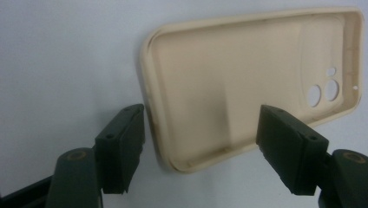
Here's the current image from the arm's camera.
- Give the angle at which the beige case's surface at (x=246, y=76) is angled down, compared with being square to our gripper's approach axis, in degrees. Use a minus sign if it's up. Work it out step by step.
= Normal (right, down, forward): x=0.33, y=0.13, z=-0.94
Fingers: x=-0.01, y=-0.31, z=0.95
Result: -10
